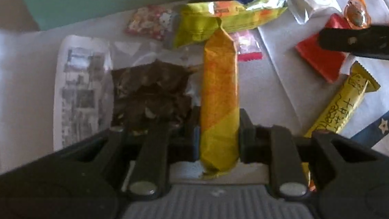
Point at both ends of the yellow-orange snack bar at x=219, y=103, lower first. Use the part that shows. x=218, y=177 and x=221, y=28
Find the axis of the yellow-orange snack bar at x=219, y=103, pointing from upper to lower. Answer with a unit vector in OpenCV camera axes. (-0.07, 0.92, -0.39)
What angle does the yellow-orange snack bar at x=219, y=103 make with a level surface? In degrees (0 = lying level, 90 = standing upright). 8 degrees
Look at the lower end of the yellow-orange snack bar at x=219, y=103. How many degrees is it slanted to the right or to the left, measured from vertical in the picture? left by 1 degree
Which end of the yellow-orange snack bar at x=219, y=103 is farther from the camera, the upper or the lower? upper
